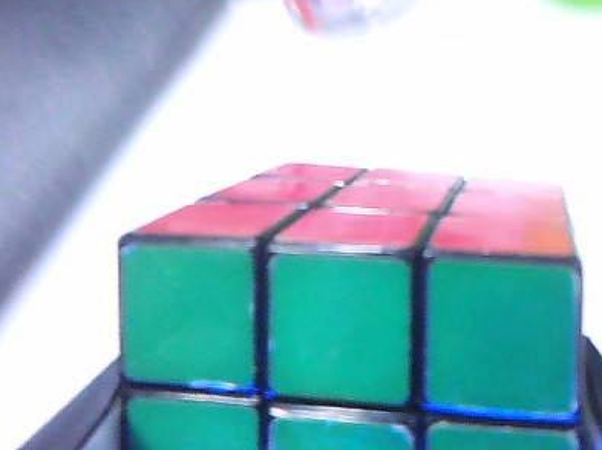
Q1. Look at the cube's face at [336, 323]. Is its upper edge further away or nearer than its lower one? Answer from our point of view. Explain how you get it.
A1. Normal (right, down, forward): [-0.30, 0.29, -0.91]
Result: nearer

